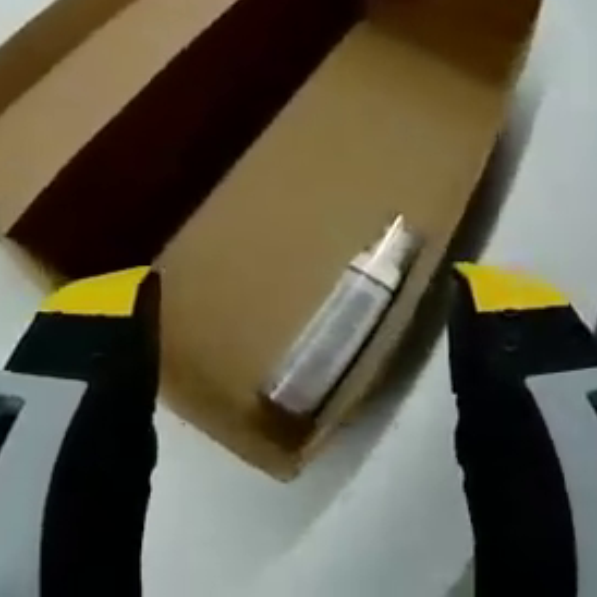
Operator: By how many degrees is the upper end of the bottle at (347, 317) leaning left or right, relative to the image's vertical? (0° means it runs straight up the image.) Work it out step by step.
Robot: Ends: upper (410, 221); lower (279, 408)
Result: Right by 35°.
